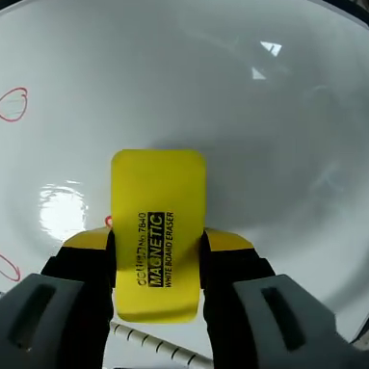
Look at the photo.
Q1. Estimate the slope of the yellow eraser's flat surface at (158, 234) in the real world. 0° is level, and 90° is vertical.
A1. 4 deg

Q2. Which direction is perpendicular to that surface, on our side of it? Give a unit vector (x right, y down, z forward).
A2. [0.14, 0.04, -0.99]

